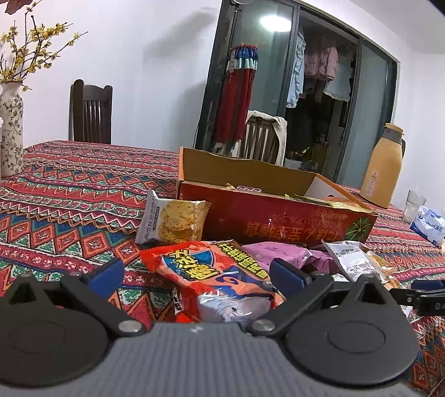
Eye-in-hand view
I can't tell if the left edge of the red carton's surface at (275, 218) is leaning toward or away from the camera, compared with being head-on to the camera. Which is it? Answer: toward the camera
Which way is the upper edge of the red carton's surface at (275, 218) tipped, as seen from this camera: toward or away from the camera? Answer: toward the camera
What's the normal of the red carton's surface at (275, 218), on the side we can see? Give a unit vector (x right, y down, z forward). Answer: (0.15, 0.42, -0.90)
